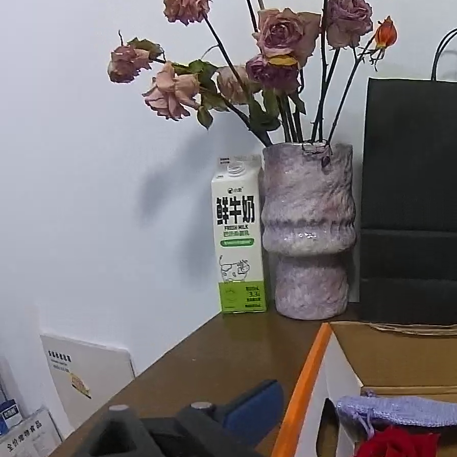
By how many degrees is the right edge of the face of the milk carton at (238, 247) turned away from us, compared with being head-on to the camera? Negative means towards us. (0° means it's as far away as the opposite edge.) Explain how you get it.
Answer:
Normal (right, down, forward): x=-0.26, y=0.11, z=-0.96
Result: -14
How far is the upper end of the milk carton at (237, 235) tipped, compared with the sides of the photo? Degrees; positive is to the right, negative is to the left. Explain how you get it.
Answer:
Ends: upper (233, 156); lower (245, 313)
Result: -5
